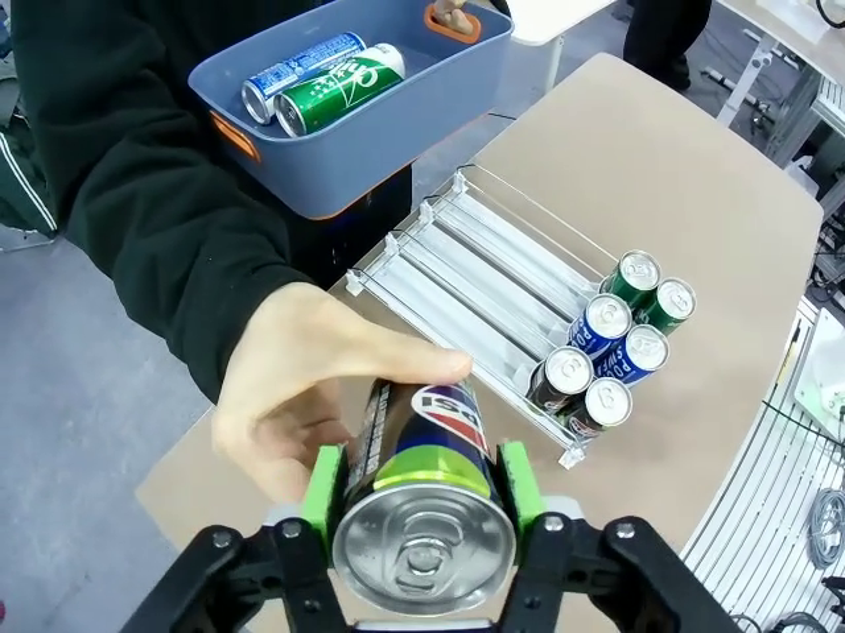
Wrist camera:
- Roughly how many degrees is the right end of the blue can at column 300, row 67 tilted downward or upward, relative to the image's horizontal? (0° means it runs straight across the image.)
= Upward by 29°
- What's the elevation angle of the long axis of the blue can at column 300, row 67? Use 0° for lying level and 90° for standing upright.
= 6°
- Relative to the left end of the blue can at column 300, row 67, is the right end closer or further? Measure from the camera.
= Further
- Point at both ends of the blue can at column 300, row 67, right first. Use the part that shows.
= column 360, row 36 and column 241, row 102
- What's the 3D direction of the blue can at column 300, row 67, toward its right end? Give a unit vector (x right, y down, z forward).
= [0.64, -0.66, 0.38]
